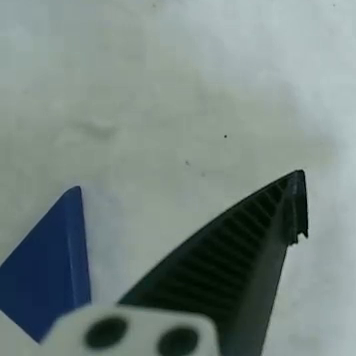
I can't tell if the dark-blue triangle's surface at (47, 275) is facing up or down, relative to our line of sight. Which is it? down
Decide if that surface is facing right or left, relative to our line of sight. left
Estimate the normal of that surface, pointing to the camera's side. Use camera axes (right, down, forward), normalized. x=-0.33, y=0.19, z=-0.93
